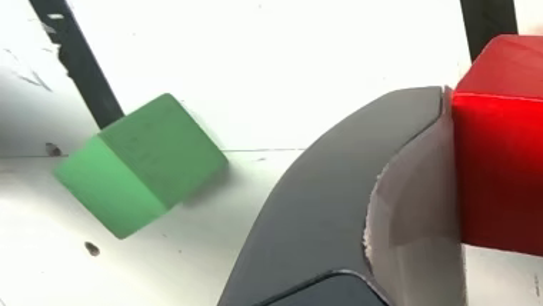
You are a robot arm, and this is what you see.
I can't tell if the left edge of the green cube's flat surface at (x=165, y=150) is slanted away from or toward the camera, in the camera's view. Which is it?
toward the camera

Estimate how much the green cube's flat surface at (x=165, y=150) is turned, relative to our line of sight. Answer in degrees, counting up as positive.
26

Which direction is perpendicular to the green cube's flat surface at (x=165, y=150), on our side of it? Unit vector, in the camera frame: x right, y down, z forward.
[0.59, -0.38, -0.71]

